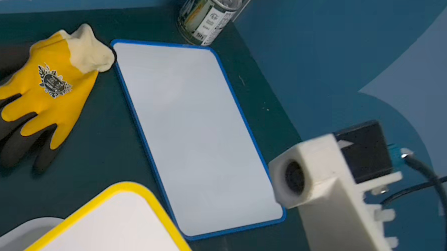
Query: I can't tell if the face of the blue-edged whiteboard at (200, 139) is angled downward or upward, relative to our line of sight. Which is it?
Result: Up
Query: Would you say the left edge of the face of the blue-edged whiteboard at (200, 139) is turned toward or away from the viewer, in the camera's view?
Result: Toward
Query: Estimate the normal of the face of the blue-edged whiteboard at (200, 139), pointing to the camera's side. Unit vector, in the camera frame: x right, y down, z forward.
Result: (0.64, -0.55, -0.54)
